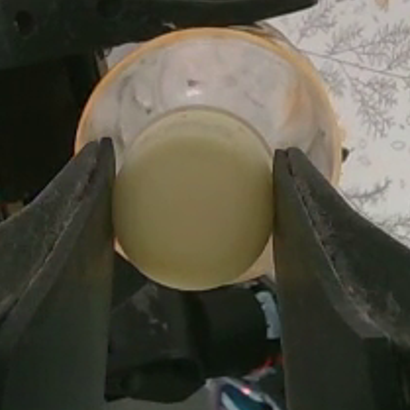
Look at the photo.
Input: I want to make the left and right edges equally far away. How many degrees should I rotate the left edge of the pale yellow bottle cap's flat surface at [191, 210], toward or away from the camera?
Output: 0 degrees
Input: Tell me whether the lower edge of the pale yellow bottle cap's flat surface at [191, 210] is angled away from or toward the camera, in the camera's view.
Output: away from the camera
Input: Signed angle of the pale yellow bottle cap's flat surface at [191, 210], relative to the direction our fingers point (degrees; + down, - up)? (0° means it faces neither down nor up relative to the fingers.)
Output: -38
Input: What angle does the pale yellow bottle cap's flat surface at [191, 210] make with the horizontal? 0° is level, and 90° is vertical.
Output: 62 degrees
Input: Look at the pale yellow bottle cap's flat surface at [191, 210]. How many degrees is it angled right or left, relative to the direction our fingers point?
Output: right by 2 degrees
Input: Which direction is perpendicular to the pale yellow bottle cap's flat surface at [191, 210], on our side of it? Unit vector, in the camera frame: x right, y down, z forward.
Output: [0.02, 0.38, -0.93]
